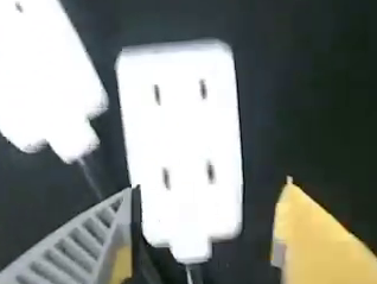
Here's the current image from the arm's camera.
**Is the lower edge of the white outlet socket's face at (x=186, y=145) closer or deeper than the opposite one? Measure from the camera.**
deeper

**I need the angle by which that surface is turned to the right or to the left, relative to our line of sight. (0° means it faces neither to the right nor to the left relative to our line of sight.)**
8° to the right

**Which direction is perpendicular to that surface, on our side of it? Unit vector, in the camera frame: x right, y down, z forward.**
[0.14, 0.14, -0.98]

